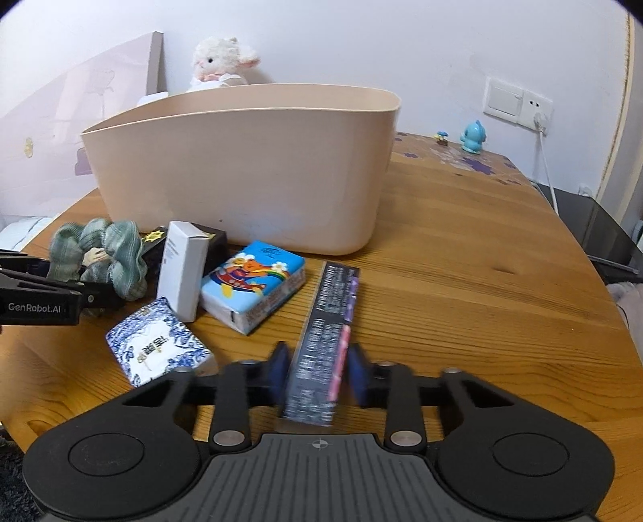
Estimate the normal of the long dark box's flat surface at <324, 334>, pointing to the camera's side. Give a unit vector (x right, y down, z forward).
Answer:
[0.03, -0.78, -0.62]
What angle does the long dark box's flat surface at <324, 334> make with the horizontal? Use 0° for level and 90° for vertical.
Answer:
1 degree
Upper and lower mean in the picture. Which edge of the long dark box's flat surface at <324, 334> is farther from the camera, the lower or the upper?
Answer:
The upper edge
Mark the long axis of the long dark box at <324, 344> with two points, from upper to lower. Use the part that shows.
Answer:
<343, 264> and <305, 423>
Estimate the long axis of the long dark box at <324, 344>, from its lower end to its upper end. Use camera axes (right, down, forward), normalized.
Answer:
[0.19, -0.61, 0.77]
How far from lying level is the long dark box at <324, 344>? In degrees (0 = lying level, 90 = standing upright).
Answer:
1 degree
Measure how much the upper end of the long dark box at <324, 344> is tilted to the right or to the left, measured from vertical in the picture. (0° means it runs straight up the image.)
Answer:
13 degrees to the right
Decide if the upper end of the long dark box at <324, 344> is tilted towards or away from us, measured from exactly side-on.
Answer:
Away from us
